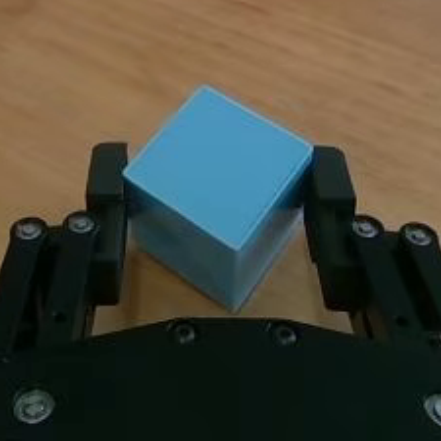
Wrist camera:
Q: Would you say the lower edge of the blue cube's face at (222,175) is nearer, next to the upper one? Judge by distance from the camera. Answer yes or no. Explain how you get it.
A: Normal (right, down, forward): (-0.02, -0.50, -0.87)
Result: yes
